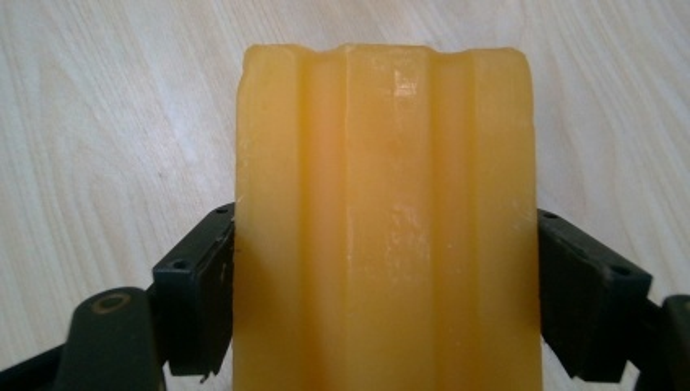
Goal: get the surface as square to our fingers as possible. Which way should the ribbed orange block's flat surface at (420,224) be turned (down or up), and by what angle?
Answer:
Turn it down by 21 deg.
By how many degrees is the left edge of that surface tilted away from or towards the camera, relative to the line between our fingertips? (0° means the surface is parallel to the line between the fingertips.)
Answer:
Towards by 5 deg.
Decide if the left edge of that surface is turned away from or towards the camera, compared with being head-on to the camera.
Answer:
Towards.
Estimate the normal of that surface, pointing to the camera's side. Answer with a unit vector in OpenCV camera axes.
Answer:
[0.09, -0.05, -0.99]
